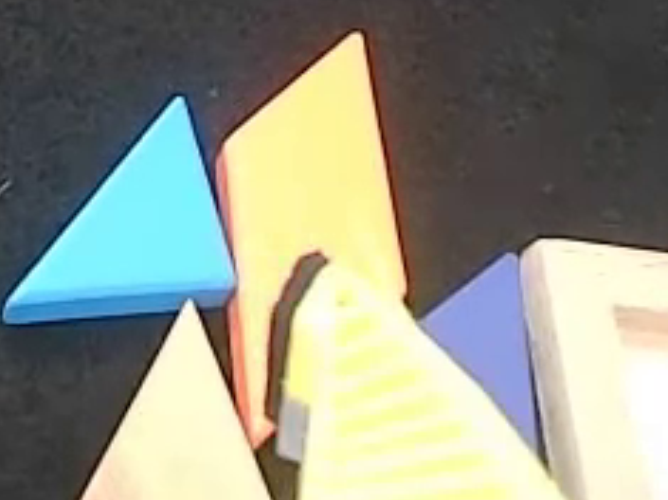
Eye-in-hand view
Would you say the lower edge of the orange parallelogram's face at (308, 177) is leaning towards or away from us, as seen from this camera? towards
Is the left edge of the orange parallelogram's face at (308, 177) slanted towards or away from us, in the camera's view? towards
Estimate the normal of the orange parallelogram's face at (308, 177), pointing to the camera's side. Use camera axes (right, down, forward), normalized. [0.33, -0.41, -0.85]
